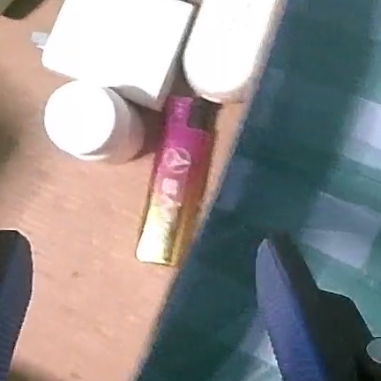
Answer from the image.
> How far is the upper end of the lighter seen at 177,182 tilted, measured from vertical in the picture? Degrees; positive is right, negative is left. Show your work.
Ends: upper 197,98; lower 156,266
Result: 14
